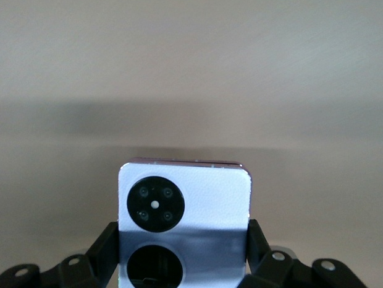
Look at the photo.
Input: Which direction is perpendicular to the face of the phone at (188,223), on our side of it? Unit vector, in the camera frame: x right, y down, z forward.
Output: [-0.01, 0.16, -0.99]
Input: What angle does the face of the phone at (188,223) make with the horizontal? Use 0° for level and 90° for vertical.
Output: 4 deg.
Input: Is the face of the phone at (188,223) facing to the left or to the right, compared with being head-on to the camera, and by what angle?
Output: Left by 1 deg.
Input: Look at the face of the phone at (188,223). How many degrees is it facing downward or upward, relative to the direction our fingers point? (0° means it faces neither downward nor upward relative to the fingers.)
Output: Down by 2 deg.
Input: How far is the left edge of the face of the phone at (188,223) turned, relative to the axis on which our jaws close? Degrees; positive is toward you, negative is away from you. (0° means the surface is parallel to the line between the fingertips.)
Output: 1
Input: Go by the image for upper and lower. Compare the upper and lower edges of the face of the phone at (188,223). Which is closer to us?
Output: Upper.
